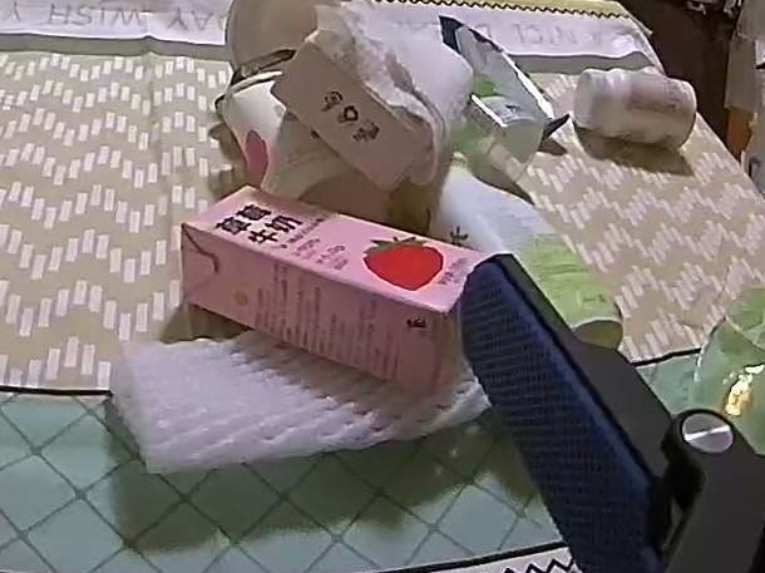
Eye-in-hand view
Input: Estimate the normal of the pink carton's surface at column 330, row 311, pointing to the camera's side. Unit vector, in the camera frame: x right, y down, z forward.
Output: (-0.45, 0.41, -0.80)
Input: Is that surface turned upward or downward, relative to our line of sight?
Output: down
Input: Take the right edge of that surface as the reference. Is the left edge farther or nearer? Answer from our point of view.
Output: farther
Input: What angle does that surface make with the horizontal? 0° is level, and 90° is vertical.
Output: 81°
